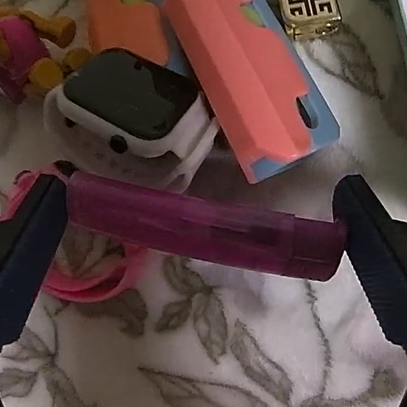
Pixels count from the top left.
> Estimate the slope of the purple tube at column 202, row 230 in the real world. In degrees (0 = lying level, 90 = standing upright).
3 degrees
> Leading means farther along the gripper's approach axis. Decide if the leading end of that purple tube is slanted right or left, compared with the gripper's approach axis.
left
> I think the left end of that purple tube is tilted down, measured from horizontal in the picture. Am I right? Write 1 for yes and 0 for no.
0
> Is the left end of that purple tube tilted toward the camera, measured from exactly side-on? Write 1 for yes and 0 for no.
0
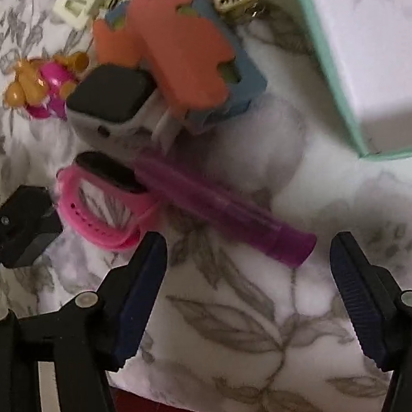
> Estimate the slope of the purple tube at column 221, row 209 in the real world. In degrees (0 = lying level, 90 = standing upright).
11 degrees
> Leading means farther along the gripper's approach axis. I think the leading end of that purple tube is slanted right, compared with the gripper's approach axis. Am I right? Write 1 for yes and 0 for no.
0
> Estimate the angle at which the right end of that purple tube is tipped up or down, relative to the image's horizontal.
down by 29 degrees
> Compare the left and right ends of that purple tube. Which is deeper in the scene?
the left end
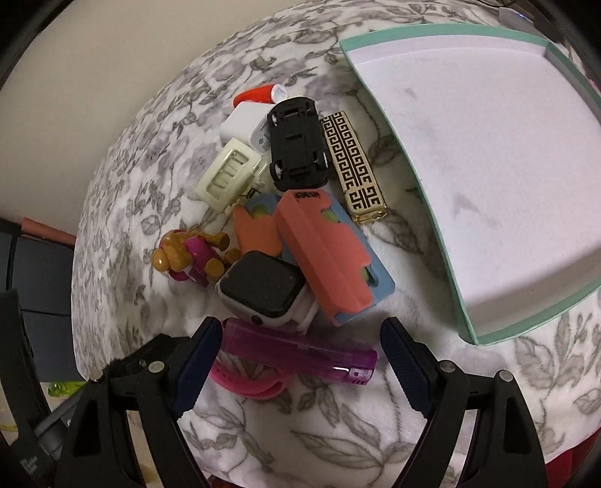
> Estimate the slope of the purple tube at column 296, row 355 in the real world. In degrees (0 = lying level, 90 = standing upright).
20 degrees
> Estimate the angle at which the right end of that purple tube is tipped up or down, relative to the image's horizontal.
down by 14 degrees
